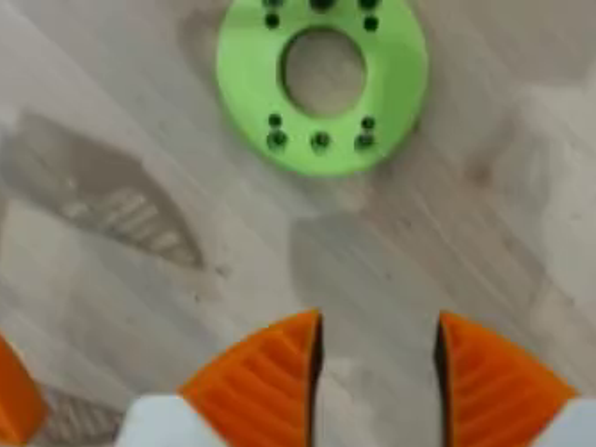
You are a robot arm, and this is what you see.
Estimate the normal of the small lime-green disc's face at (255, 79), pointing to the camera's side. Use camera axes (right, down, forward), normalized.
[-0.10, 0.27, -0.96]
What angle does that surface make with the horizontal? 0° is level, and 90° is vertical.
1 degree.
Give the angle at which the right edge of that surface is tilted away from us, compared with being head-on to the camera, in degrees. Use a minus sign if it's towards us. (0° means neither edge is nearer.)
-9
